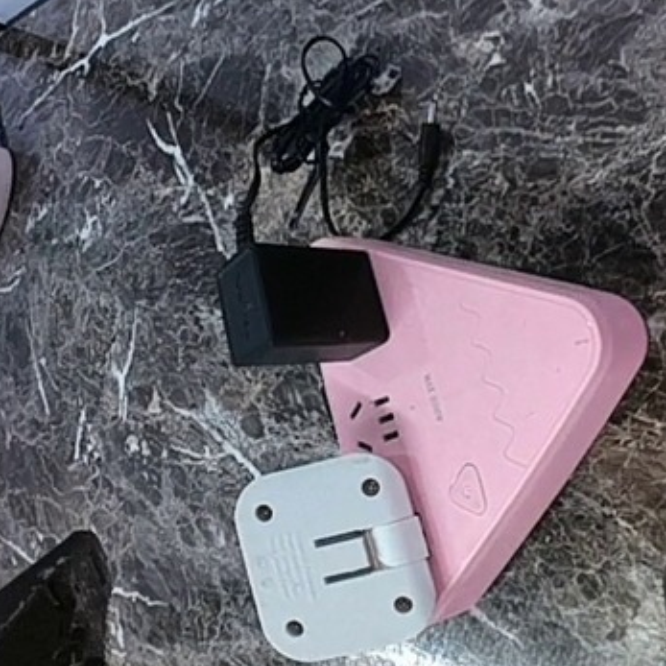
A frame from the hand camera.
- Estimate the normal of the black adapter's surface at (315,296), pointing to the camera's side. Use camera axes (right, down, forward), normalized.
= x=0.55, y=-0.23, z=-0.80
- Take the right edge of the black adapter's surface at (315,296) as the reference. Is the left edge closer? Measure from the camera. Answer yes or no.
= Yes
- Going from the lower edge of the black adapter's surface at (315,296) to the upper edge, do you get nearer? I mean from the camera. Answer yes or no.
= No
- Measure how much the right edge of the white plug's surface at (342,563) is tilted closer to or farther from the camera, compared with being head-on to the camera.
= Closer by 6 degrees
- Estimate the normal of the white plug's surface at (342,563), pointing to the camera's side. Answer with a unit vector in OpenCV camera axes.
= x=-0.12, y=-0.24, z=-0.96
